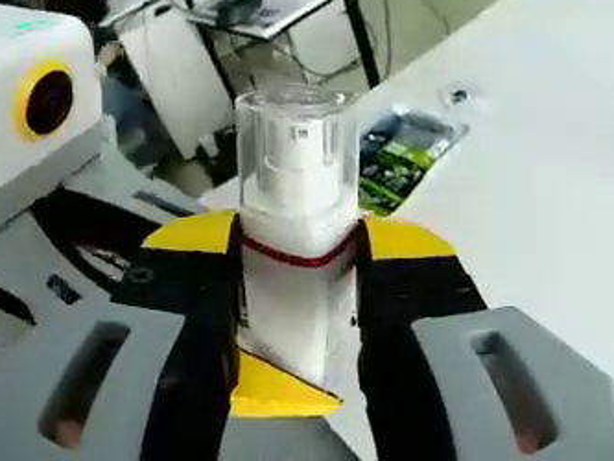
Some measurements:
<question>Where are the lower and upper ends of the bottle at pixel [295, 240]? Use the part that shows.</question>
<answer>[296, 389] and [294, 87]</answer>
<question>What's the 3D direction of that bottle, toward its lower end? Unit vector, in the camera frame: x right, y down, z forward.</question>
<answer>[0.00, 0.87, 0.50]</answer>
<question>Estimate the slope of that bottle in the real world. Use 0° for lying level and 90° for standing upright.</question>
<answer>64°</answer>
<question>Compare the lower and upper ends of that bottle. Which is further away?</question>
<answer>The lower end</answer>
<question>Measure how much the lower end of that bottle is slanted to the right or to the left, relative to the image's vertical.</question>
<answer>0°</answer>
